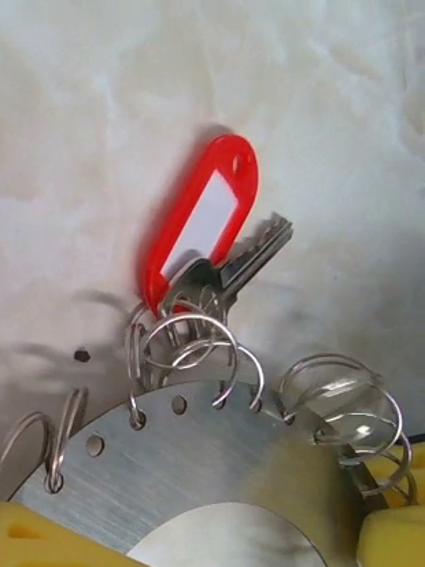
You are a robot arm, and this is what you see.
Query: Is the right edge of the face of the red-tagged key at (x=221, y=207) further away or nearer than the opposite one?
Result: further away
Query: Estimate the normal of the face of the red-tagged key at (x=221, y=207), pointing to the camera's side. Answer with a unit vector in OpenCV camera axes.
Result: x=0.73, y=0.15, z=-0.66
